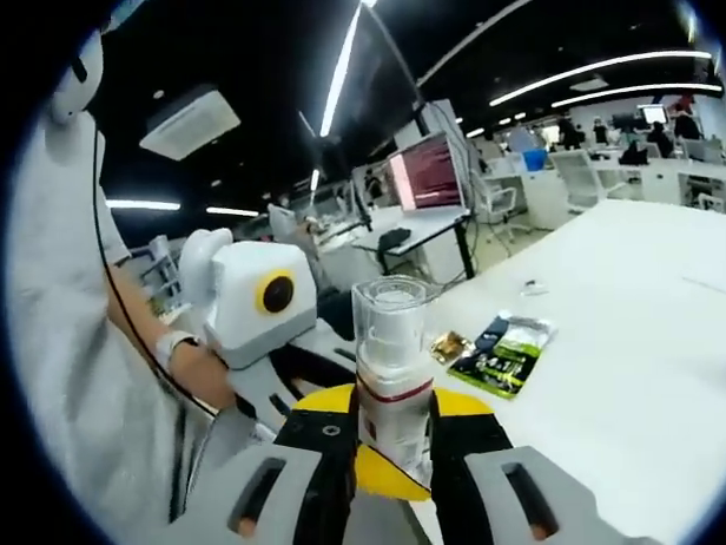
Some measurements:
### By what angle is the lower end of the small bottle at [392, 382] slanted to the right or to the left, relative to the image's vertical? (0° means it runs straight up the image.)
4 degrees right

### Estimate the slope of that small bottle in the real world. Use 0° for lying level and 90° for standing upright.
73 degrees

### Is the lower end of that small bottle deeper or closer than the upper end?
Deeper

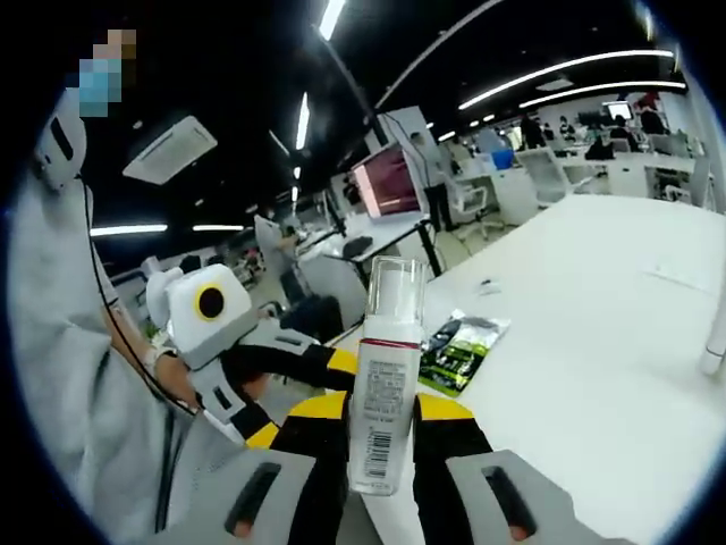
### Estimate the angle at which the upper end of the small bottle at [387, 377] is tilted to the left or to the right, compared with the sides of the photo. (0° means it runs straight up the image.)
7 degrees right

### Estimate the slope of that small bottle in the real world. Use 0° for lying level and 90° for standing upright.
47 degrees

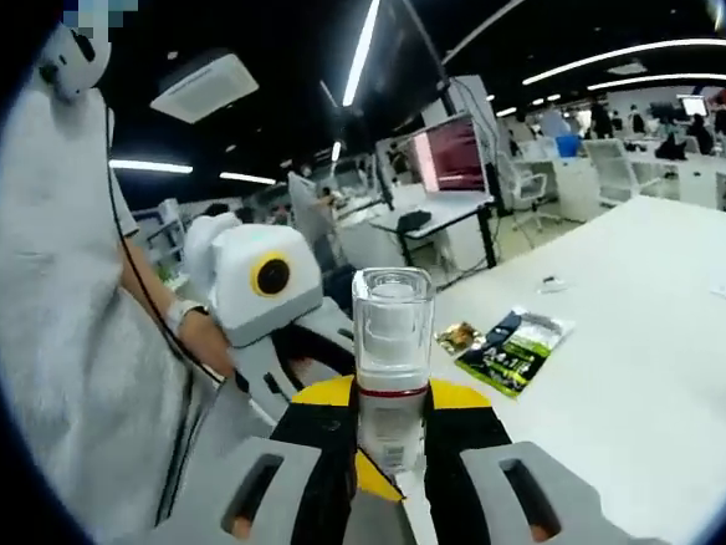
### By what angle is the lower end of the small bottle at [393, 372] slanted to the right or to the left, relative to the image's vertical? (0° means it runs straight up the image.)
3 degrees left

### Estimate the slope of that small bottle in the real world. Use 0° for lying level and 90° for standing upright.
68 degrees

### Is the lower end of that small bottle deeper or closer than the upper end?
Deeper

